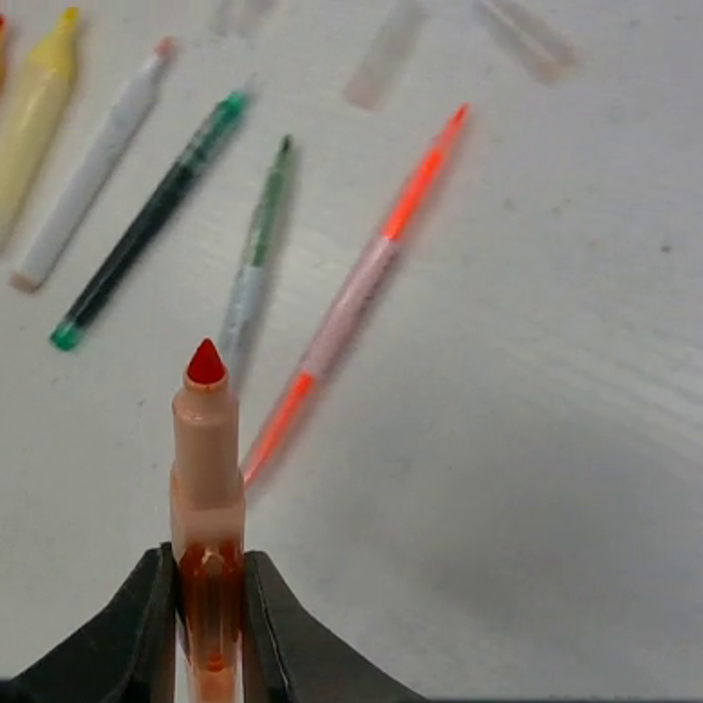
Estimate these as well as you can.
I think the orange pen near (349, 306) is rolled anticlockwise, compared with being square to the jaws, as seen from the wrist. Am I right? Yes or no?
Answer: no
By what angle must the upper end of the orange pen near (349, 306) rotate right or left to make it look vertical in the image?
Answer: turn it left by 30 degrees
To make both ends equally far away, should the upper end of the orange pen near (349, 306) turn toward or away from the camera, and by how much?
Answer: 0 degrees
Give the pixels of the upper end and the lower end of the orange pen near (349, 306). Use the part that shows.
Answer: (466, 105) and (246, 483)
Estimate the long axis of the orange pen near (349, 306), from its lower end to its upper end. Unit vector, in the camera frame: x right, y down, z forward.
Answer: x=0.50, y=-0.86, z=-0.05
